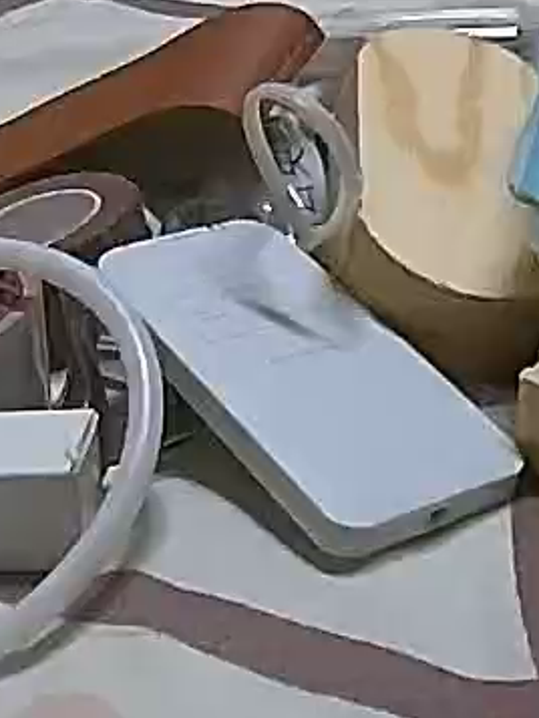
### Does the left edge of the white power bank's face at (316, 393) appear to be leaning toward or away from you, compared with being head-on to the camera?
Toward.

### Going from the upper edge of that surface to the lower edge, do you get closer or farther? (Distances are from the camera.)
Closer.

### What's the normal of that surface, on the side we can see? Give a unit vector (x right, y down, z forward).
x=0.13, y=-0.80, z=-0.59

